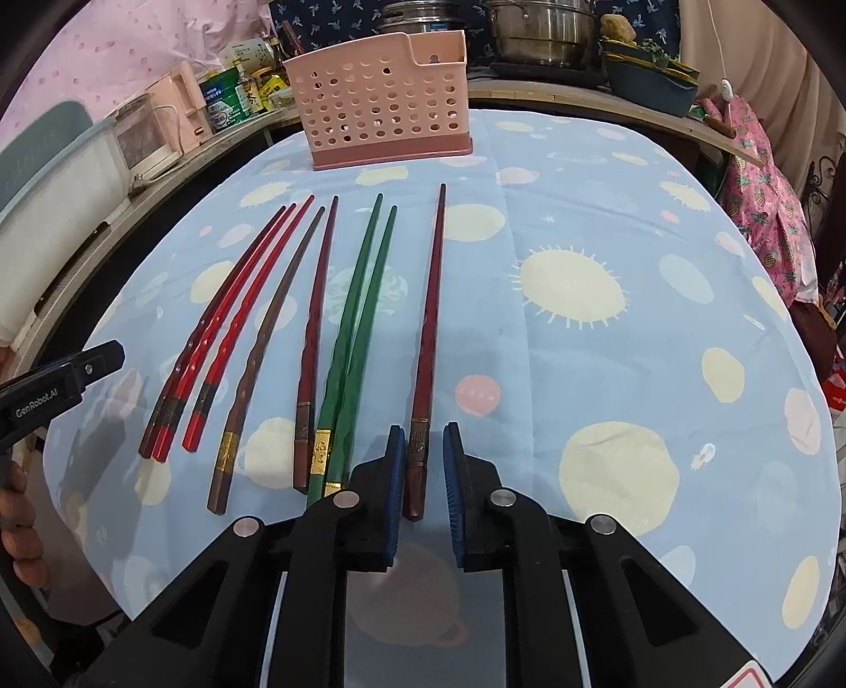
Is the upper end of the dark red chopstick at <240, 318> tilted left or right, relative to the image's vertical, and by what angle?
right by 26°

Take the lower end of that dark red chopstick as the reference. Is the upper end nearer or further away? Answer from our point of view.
further away

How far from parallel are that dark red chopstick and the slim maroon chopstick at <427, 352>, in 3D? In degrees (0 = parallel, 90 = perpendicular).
1°

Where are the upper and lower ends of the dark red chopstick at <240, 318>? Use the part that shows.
<313, 195> and <187, 450>

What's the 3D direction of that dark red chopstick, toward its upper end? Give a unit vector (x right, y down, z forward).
(0.08, -0.80, 0.59)

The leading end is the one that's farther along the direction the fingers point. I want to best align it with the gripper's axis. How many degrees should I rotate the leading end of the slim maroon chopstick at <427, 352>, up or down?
turn it down by 40°

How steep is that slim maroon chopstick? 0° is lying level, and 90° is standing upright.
0°

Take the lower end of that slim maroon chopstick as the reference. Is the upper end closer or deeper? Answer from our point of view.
deeper

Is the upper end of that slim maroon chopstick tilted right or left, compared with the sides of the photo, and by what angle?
right by 5°

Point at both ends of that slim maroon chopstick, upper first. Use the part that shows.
<443, 183> and <411, 520>

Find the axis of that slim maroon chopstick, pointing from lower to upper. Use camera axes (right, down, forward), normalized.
(0.09, -0.80, 0.60)

